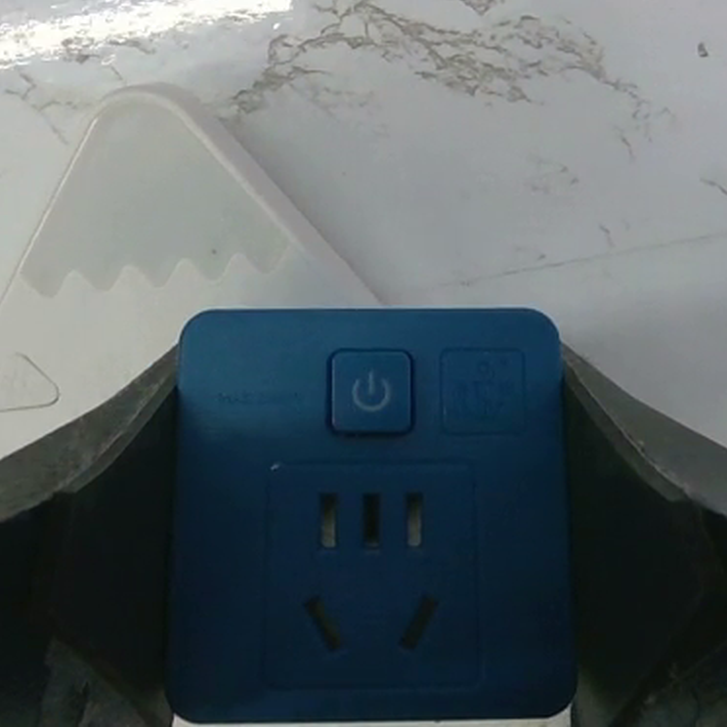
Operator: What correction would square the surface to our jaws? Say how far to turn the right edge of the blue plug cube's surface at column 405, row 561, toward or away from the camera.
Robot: turn it toward the camera by 1 deg
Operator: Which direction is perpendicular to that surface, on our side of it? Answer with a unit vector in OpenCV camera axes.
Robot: [-0.01, -0.17, -0.99]
